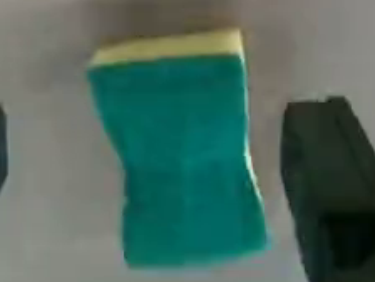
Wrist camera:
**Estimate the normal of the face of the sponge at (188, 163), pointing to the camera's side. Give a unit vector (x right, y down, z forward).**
(-0.06, 0.50, -0.86)

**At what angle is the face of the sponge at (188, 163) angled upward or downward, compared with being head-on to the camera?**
32° downward

